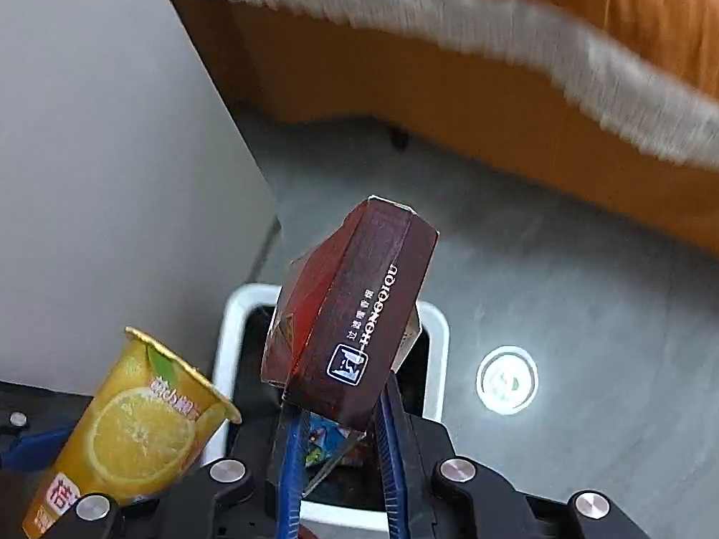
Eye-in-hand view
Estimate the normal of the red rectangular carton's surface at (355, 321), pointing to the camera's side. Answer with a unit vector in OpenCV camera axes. x=0.11, y=-0.17, z=-0.98
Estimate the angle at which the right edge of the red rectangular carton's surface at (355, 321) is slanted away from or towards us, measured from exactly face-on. 6 deg away from us
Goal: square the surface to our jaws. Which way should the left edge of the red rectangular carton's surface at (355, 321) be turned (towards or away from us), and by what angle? turn it 4 deg away from us
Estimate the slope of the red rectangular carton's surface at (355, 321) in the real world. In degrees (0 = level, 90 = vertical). 14 deg
